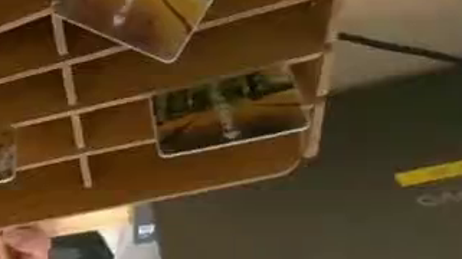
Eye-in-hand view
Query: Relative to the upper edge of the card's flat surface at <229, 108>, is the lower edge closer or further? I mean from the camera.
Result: Closer
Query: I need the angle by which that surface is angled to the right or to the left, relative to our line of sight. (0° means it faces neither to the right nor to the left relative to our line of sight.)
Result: To the right by 1°
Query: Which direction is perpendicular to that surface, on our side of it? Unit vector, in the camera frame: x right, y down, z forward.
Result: [0.02, -0.73, -0.68]
